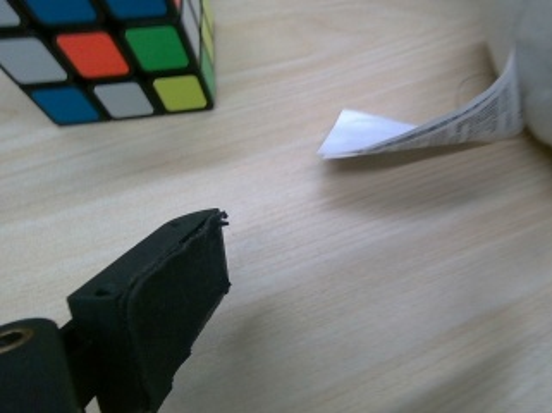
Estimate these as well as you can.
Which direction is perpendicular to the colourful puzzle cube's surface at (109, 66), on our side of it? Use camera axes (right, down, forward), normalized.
[0.09, 0.86, -0.50]
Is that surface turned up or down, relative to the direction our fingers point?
down
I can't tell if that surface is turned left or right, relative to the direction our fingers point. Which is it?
right
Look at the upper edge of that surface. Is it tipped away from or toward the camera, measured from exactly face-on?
toward
